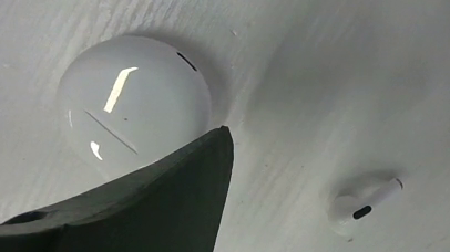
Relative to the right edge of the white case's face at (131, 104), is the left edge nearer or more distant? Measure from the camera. more distant
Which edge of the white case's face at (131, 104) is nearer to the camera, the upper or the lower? upper
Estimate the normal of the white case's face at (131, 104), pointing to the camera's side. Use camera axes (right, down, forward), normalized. [-0.17, 0.36, -0.92]
